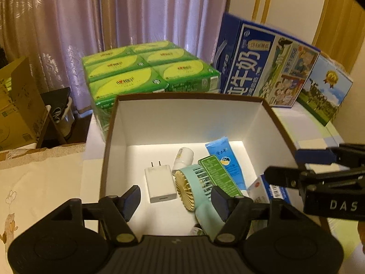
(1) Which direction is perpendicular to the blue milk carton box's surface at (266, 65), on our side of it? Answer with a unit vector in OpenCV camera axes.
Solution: [0.19, 0.76, -0.62]
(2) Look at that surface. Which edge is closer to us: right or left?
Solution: The left edge
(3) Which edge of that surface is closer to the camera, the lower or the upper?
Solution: The upper edge
